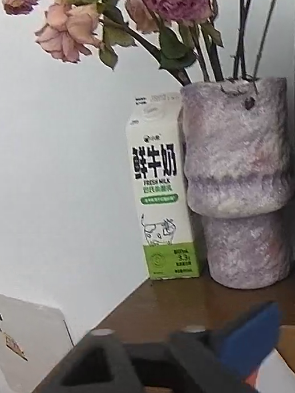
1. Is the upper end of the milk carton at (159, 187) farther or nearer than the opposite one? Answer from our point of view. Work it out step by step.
Ends: upper (149, 93); lower (177, 281)
Axis, lower to upper (right, down, forward): x=-0.17, y=-0.97, z=-0.18
Result: Nearer
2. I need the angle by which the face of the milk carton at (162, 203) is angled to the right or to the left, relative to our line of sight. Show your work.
Normal (right, down, forward): x=-0.33, y=0.24, z=-0.91
Result: 18° to the left
